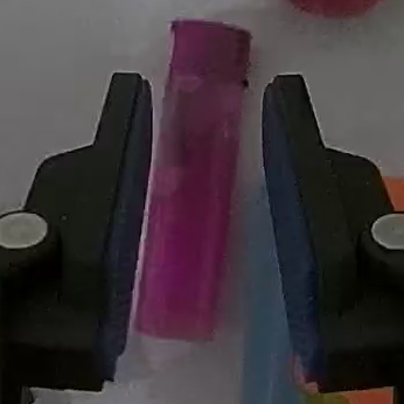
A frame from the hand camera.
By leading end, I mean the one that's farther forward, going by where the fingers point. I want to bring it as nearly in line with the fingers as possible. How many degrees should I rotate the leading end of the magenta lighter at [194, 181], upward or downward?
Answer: Turn it down by 53°
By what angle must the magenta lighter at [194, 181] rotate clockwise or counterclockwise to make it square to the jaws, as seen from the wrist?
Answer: Turn it CCW by 7°
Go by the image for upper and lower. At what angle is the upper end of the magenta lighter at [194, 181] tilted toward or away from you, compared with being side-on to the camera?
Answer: 0°
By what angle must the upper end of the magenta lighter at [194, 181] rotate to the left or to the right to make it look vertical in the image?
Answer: Turn it left by 5°
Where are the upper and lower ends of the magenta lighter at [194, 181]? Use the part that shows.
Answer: [209, 20] and [178, 341]
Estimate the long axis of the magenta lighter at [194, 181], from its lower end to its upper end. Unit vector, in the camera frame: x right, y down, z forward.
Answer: [0.09, -1.00, -0.02]
